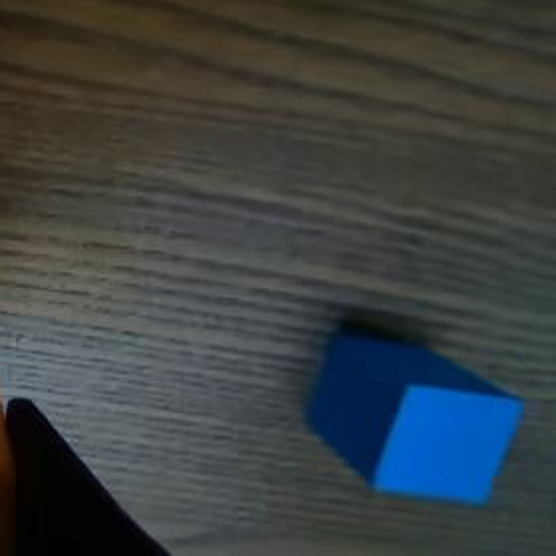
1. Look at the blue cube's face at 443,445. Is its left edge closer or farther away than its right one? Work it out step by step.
Normal (right, down, forward): [0.46, 0.29, -0.84]
Result: Closer
